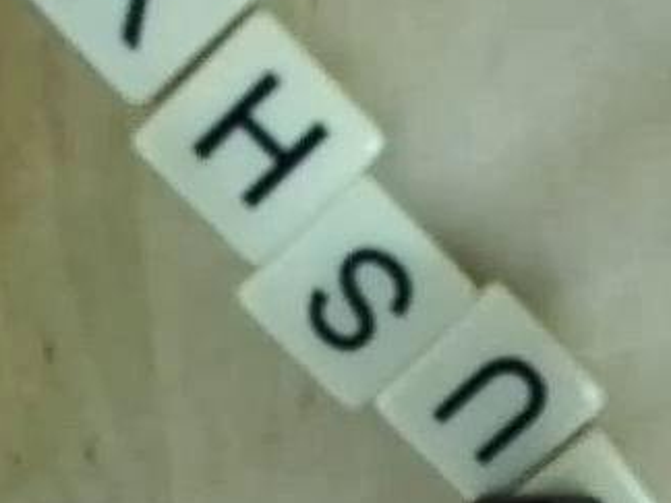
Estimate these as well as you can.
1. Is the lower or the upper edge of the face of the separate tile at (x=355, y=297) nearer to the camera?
Upper.
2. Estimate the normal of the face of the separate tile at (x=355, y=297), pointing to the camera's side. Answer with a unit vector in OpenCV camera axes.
[0.12, 0.23, -0.97]
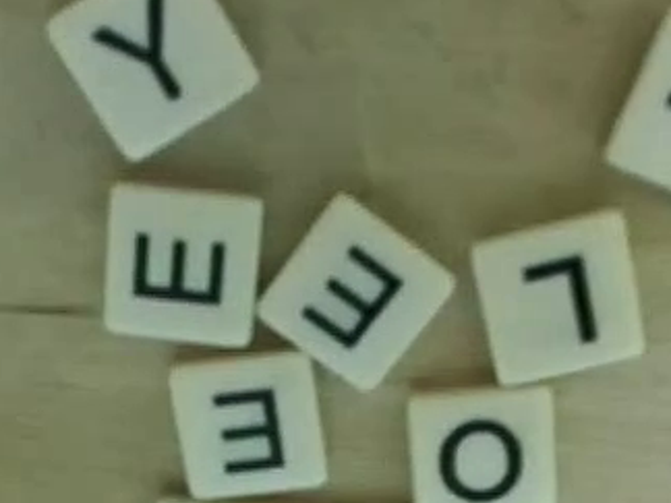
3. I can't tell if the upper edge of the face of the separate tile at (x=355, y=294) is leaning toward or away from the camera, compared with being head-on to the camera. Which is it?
Toward.
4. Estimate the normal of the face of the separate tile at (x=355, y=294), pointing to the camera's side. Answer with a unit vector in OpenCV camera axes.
[-0.01, 0.23, -0.97]
